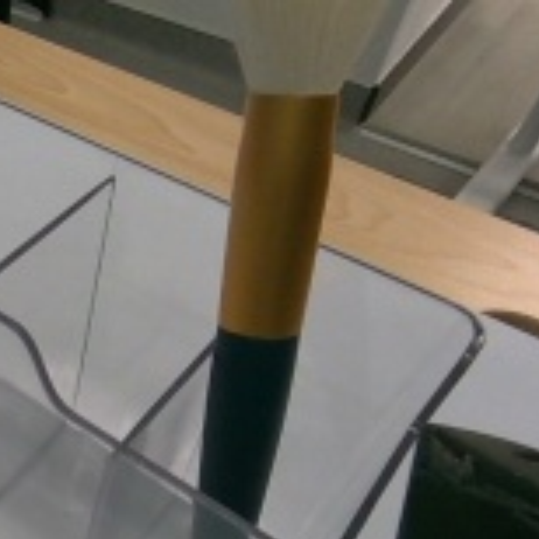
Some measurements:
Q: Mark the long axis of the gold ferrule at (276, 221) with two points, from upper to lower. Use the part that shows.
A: (294, 96) and (258, 337)
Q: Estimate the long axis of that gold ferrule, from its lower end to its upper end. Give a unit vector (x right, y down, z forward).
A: x=0.11, y=-0.96, z=-0.26
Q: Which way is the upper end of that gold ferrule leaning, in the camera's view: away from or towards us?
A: towards
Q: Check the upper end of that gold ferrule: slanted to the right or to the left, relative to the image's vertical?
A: right
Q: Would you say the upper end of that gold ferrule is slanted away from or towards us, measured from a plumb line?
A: away
